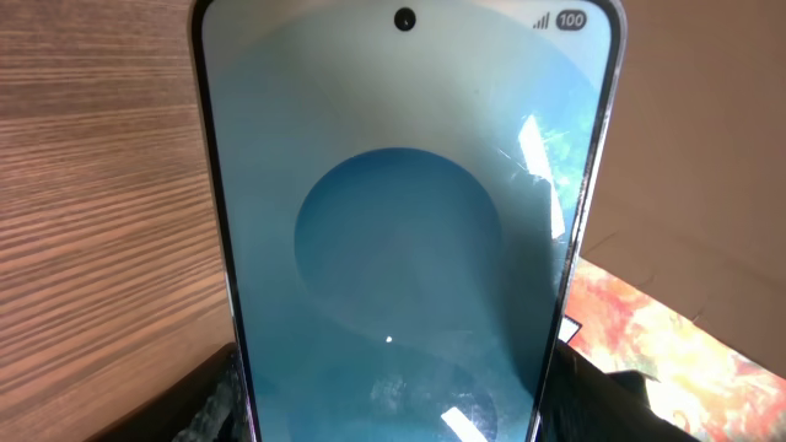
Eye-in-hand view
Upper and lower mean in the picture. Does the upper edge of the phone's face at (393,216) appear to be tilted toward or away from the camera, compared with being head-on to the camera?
toward

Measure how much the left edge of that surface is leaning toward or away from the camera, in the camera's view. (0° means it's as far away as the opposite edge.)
away by 2 degrees

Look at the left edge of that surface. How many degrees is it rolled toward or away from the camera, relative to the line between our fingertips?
away by 1 degree

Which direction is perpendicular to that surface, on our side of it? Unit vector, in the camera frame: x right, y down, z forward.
[-0.03, 0.34, -0.94]

